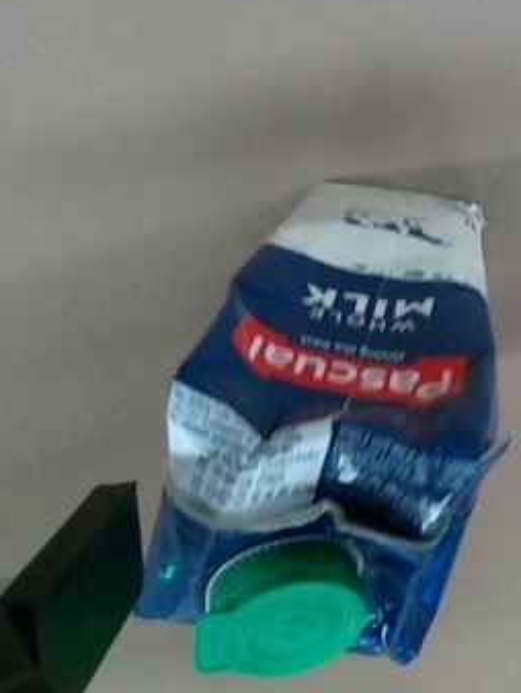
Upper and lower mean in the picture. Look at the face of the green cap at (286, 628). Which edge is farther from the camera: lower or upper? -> Lower
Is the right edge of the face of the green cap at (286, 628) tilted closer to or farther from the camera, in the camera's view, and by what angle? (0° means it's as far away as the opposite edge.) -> 7° closer
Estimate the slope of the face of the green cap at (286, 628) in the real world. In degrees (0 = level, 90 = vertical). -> 6°
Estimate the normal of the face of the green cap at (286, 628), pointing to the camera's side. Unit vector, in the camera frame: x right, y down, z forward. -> [-0.14, 0.40, -0.90]
